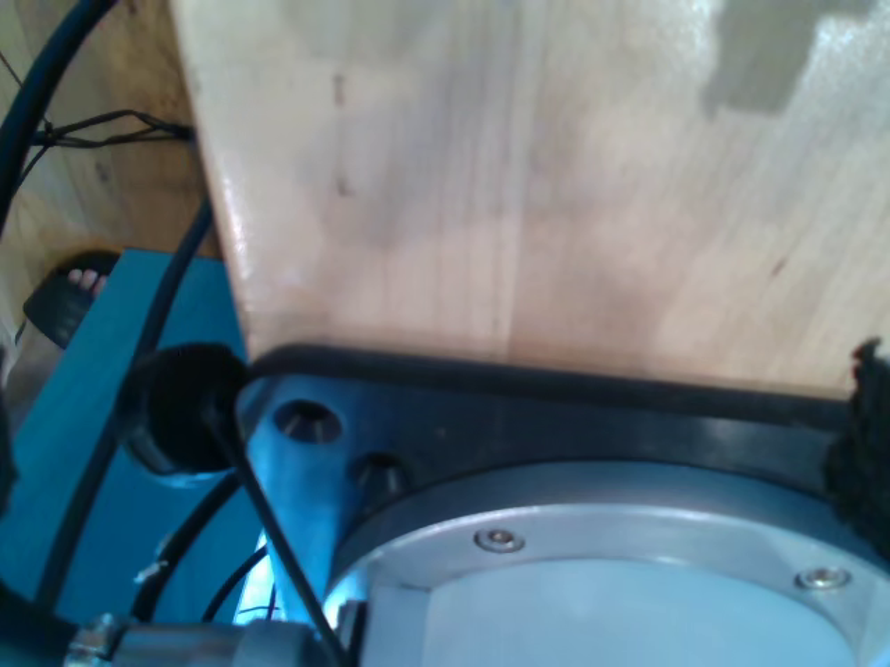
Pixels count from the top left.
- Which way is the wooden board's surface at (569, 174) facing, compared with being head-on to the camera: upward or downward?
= downward
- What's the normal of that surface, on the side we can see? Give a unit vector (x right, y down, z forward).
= x=-0.12, y=0.71, z=-0.70
